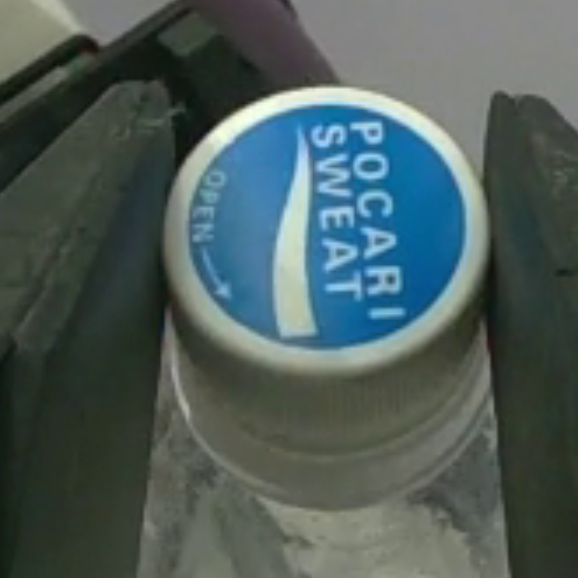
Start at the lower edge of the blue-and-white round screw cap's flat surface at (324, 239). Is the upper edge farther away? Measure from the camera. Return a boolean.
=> True
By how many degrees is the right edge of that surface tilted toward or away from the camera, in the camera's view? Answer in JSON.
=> {"direction": "toward", "degrees": 2}
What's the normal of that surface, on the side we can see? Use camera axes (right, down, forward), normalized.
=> x=-0.05, y=-0.34, z=-0.94
